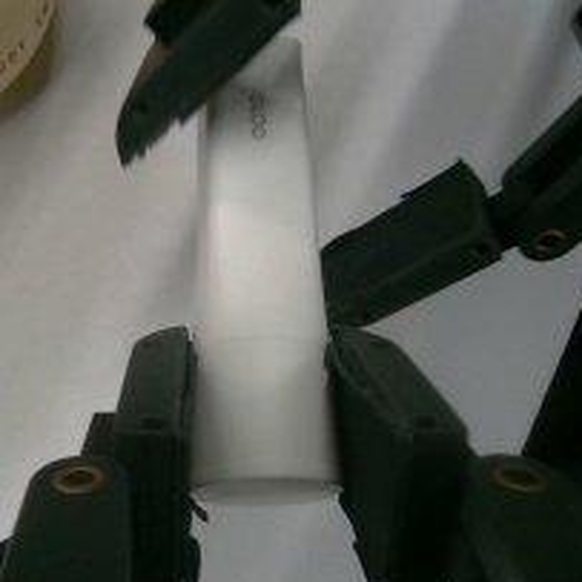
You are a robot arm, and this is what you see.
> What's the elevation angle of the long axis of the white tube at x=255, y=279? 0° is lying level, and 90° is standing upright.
14 degrees.
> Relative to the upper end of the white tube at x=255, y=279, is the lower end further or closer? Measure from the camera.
Closer.
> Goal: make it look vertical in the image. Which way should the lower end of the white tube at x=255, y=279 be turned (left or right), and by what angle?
0 degrees.
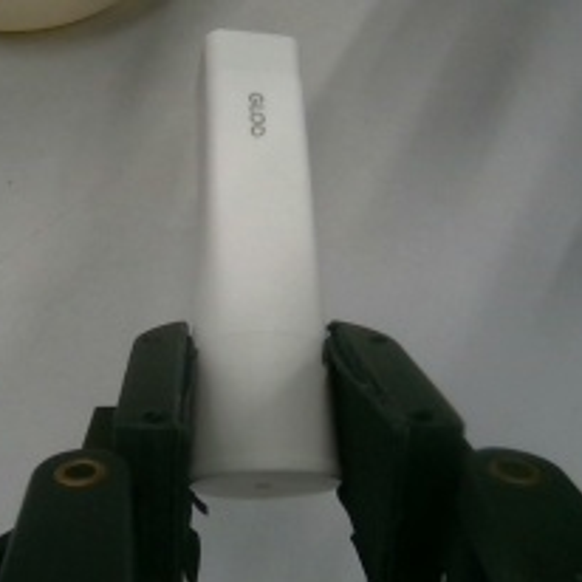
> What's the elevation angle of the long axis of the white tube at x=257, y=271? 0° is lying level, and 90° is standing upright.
2 degrees.
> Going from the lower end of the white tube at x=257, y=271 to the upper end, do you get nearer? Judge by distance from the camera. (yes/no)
No.
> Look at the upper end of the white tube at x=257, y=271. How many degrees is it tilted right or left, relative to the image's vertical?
1 degree left.
